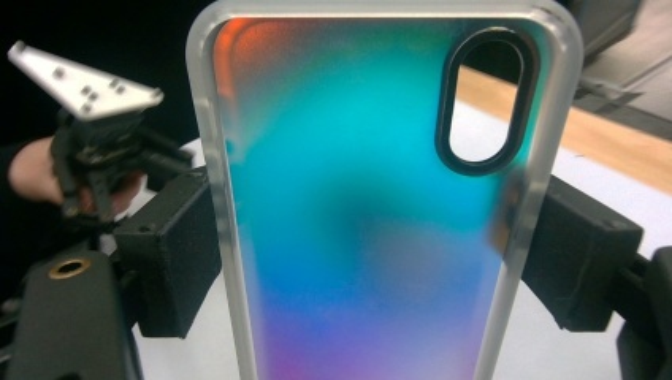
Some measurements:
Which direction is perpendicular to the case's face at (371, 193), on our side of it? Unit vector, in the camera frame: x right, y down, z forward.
(-0.01, 0.38, -0.93)
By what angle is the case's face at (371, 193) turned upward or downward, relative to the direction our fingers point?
downward by 4 degrees
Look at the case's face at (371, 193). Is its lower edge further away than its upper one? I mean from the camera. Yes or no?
yes
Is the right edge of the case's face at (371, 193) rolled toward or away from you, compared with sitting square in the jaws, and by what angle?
toward me by 1 degree
